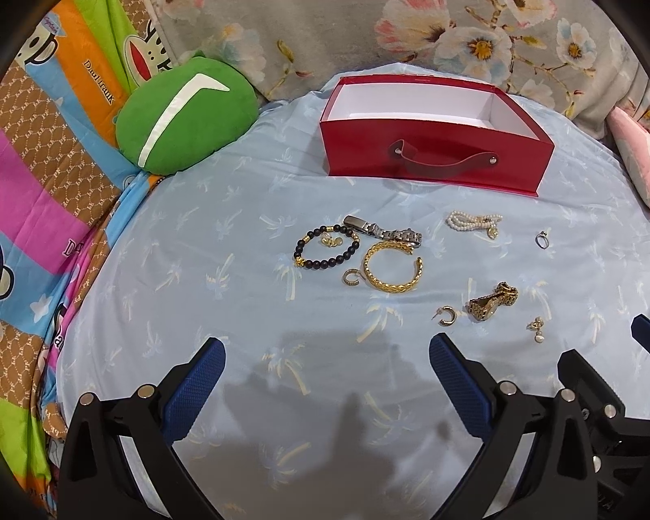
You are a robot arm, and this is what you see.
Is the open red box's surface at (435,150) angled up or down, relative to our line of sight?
Down
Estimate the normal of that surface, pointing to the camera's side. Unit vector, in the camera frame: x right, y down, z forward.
x=-0.18, y=0.82, z=-0.54
